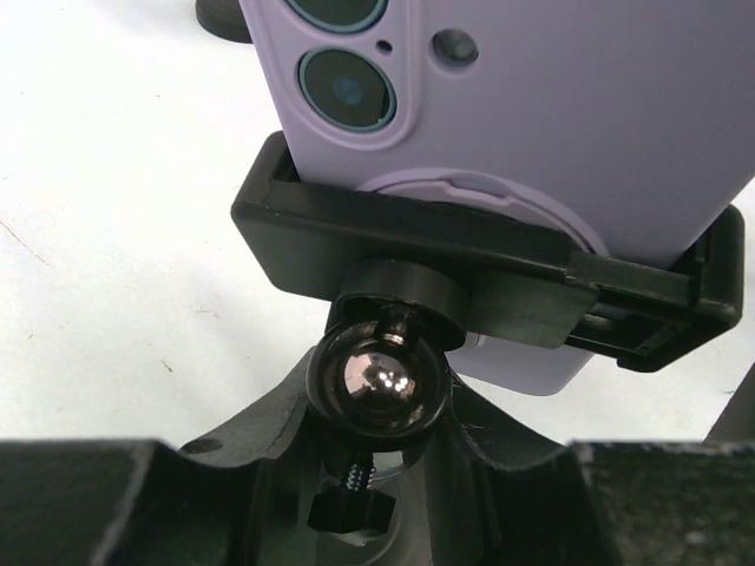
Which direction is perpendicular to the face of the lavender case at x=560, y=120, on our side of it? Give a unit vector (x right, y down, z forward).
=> [-0.31, 0.79, -0.53]
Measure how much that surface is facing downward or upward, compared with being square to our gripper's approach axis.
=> Down by 6 degrees
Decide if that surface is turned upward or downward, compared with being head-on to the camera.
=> Down
